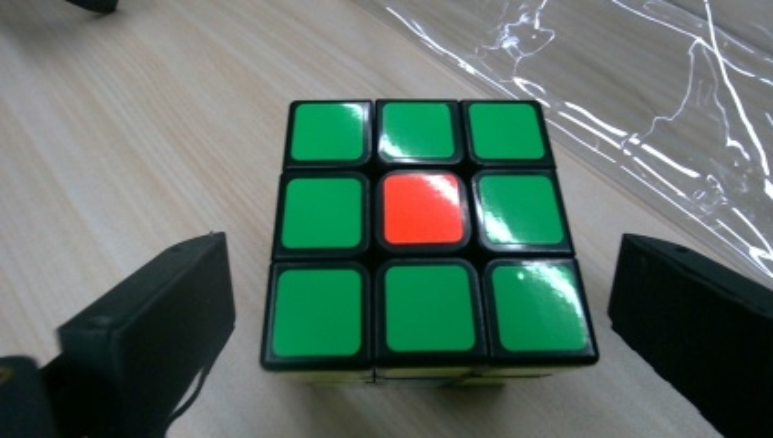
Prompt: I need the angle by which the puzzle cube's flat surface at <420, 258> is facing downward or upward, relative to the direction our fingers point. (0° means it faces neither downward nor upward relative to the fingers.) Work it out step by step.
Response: Normal (right, down, forward): (-0.01, -0.42, -0.91)
Fingers: (-0.01, -0.31, 0.95)
Result: 43° upward

